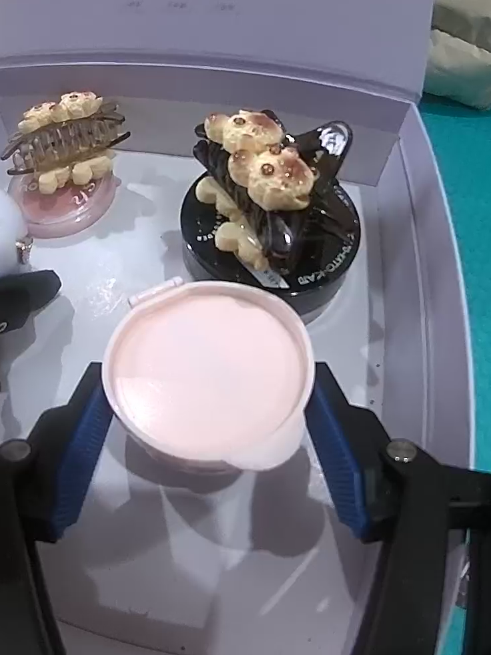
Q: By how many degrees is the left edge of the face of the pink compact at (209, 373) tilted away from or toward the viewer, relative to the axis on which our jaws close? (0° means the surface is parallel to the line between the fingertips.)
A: Away from the viewer by 2 degrees.
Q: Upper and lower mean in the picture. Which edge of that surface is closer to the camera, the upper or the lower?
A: The lower edge.
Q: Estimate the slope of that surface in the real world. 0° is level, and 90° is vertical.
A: 9 degrees.
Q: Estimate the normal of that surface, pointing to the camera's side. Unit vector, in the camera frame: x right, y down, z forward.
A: [0.04, -0.53, -0.85]
